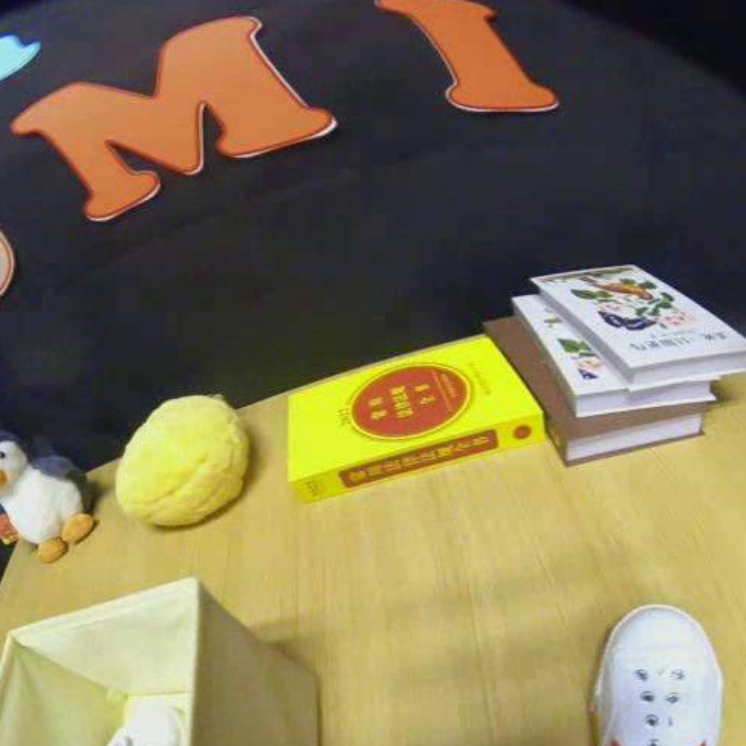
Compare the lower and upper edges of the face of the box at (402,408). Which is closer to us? Lower
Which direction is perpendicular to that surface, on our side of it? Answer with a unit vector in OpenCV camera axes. (-0.31, -0.81, -0.49)
